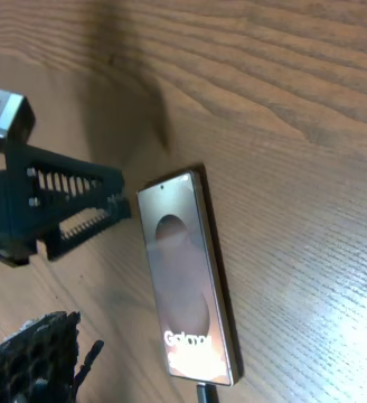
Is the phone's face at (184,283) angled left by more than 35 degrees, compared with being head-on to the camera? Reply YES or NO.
YES
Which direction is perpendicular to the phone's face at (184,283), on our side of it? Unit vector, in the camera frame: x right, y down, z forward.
[-0.75, 0.06, -0.66]
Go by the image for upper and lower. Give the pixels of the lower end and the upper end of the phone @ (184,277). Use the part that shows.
(203,392) and (167,174)
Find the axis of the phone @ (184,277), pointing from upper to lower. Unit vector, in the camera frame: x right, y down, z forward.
[0.16, 0.98, -0.09]
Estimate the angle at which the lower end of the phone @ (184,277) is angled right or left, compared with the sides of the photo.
right by 9 degrees
